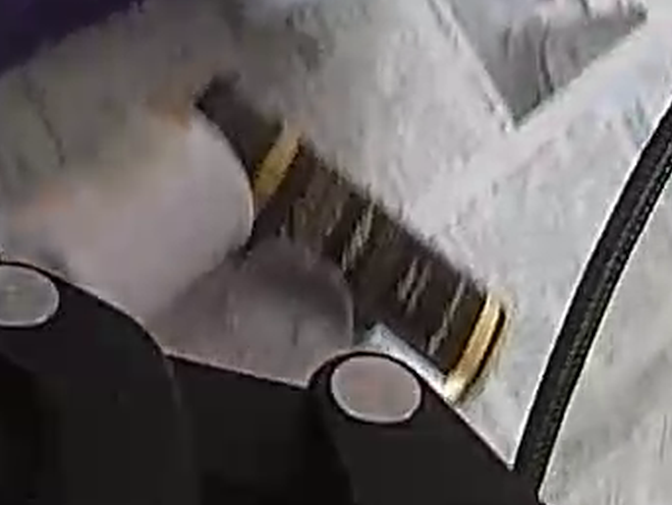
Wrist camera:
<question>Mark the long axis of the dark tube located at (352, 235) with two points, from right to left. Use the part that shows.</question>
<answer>(492, 367) and (207, 103)</answer>
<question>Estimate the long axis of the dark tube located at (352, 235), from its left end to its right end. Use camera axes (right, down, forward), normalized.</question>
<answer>[0.71, 0.64, 0.29]</answer>
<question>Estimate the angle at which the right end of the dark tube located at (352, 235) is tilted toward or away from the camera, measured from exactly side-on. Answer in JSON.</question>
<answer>{"direction": "away", "degrees": 17}</answer>
